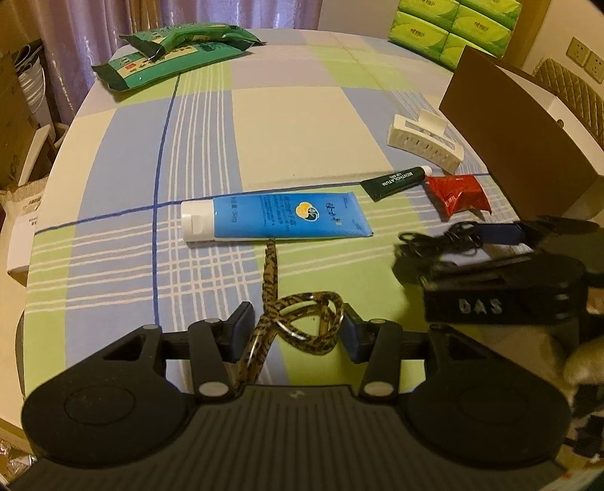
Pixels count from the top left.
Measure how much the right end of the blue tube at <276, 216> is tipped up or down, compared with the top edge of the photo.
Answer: 1 deg down
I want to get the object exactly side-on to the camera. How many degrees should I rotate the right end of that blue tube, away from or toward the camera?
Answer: turn it 22 deg toward the camera
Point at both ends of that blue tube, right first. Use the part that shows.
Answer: <372, 218> and <181, 216>
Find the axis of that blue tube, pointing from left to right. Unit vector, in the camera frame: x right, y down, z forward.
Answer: (0.91, -0.03, 0.41)
